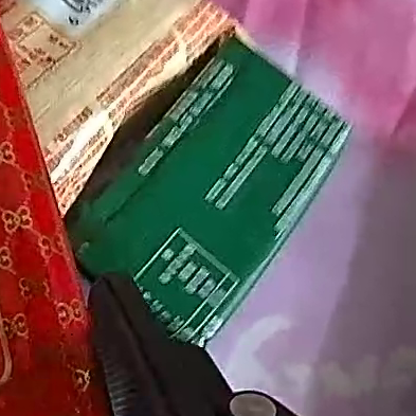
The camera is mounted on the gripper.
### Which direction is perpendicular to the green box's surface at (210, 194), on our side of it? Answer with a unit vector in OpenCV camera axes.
x=0.23, y=-0.31, z=-0.92

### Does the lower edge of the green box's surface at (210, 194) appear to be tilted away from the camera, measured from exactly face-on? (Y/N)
N

